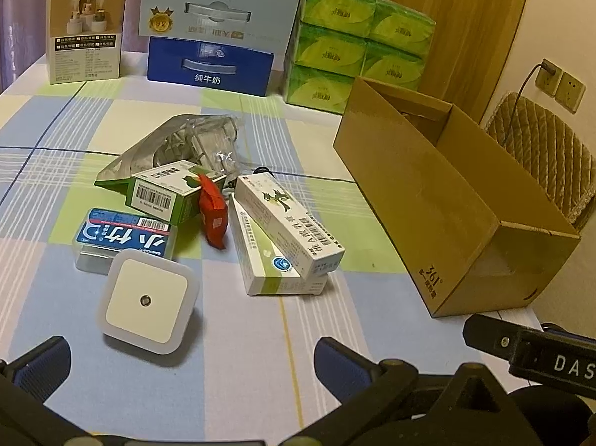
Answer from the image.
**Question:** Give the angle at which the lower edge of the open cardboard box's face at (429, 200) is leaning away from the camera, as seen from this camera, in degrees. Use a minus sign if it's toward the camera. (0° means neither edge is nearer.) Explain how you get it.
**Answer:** Normal (right, down, forward): (-0.93, -0.03, -0.37)
Result: -5

